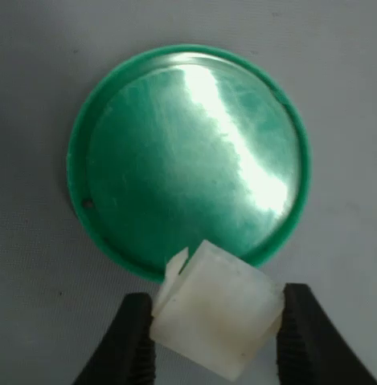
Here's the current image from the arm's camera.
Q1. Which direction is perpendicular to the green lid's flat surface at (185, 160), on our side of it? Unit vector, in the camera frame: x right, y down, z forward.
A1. (0.06, 0.20, -0.98)

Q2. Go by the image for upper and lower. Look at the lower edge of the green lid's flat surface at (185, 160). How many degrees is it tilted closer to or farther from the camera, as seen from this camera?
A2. 8 degrees farther

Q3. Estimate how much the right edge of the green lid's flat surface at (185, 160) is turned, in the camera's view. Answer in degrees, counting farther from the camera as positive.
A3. 3

